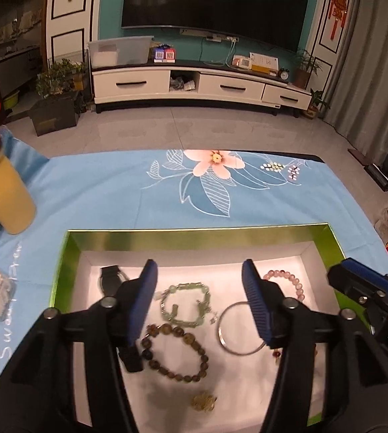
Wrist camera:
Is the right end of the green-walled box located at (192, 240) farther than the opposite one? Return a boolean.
true
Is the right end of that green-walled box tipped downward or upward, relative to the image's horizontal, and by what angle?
2° upward
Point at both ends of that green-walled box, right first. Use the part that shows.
(341, 228) and (43, 241)
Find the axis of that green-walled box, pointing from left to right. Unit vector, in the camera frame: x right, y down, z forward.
(0.99, -0.02, 0.14)
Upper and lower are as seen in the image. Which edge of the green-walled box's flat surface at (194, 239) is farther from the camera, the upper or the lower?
the lower edge
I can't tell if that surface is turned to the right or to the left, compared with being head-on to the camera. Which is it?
to the right
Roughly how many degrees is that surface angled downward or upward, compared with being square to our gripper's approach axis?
33° downward
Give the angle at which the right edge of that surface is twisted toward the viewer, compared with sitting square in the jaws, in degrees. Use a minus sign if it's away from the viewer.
-7
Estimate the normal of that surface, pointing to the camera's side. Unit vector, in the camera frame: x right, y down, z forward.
(0.11, 0.76, -0.64)
